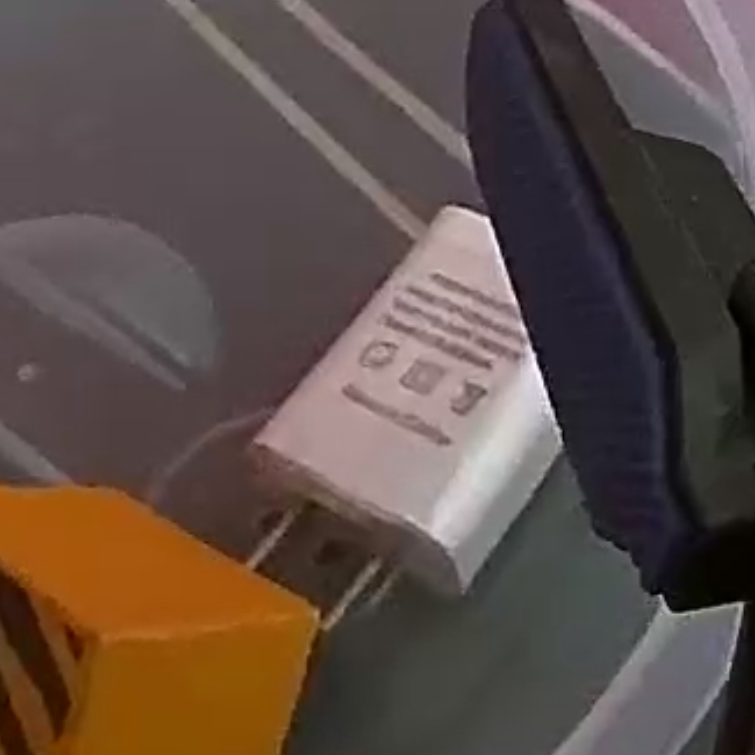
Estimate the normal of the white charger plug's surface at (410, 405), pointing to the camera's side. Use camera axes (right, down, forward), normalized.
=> [-0.17, -0.48, -0.86]
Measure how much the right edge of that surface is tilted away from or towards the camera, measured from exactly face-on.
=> 10 deg towards the camera
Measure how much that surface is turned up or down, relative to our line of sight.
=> 28 deg up
